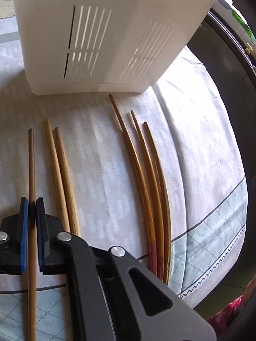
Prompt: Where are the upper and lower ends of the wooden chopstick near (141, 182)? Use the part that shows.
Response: (109, 94) and (153, 275)

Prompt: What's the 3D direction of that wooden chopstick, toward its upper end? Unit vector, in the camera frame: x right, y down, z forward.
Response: (-0.29, -0.96, 0.05)

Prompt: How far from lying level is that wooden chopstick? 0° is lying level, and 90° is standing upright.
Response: 0°.

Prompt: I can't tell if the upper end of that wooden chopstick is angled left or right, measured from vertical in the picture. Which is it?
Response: Left.

